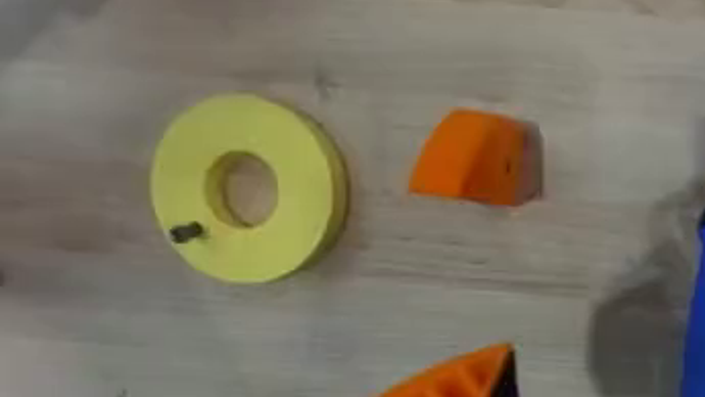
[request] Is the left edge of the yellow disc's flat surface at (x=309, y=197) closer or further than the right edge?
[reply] Further.
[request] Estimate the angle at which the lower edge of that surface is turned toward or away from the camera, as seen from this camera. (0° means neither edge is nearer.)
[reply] Toward the camera by 1°.
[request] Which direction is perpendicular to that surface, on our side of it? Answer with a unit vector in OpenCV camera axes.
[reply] [-0.42, -0.02, -0.91]
